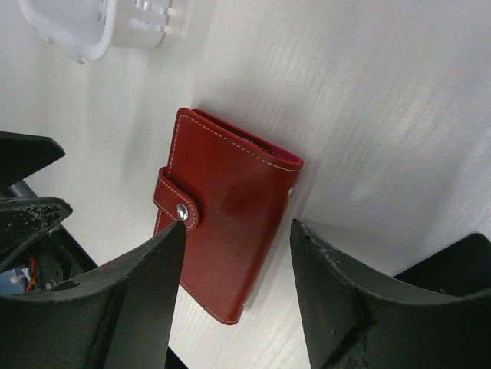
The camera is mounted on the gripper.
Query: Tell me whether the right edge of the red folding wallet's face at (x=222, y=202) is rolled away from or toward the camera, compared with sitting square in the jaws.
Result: Toward the camera.
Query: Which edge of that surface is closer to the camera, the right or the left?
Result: The right edge.
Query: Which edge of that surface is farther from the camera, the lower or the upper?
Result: The lower edge.
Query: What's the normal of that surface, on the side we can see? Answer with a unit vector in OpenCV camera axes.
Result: (-0.59, 0.14, -0.80)
